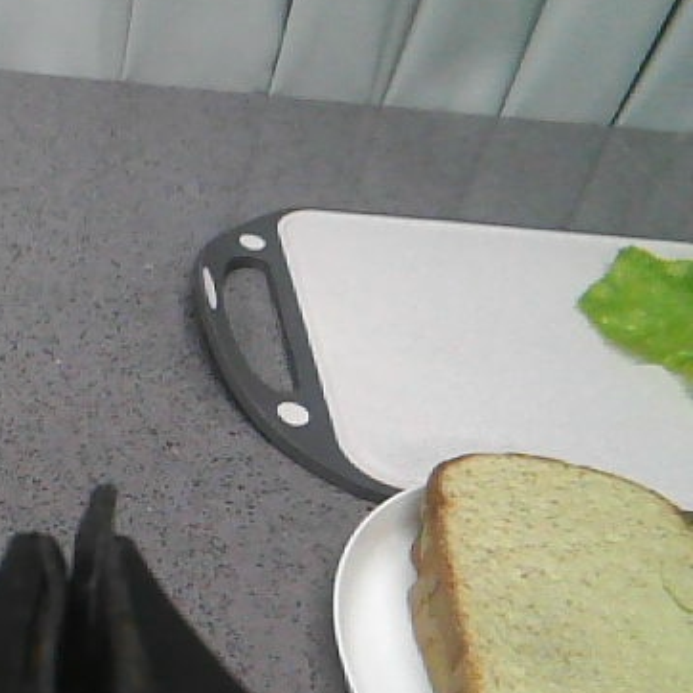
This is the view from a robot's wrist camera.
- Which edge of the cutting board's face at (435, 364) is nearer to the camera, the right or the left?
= the left edge
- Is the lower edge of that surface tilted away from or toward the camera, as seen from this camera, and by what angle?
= 54° toward the camera
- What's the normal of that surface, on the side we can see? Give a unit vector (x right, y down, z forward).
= x=0.26, y=-0.78, z=-0.57
